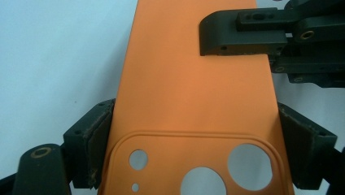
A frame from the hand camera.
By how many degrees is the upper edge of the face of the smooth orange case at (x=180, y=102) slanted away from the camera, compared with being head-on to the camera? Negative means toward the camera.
17

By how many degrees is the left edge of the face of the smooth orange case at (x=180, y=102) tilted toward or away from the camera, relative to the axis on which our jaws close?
Away from the camera by 1°

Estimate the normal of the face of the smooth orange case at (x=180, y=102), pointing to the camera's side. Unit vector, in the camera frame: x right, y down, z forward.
x=-0.02, y=-0.32, z=-0.95

